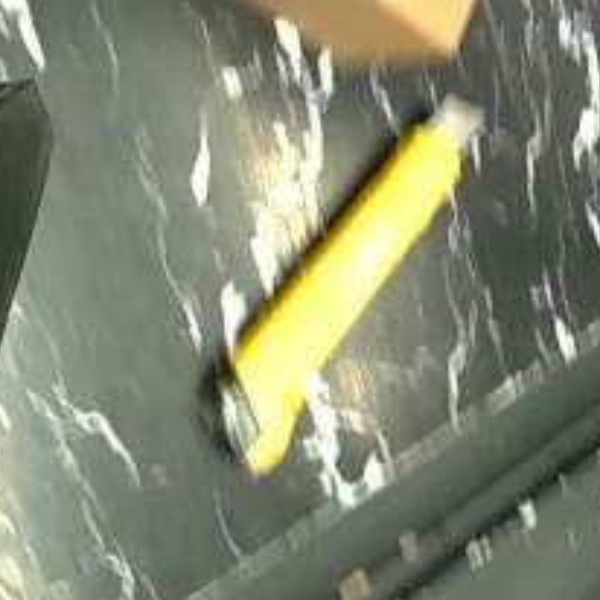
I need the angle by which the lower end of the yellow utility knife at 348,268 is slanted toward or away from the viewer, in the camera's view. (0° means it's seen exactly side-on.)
toward by 17 degrees
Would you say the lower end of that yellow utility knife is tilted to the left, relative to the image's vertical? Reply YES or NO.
YES
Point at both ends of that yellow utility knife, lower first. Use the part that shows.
218,445 and 469,103
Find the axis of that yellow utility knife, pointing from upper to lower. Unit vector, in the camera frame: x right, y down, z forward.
x=-0.59, y=0.77, z=-0.24
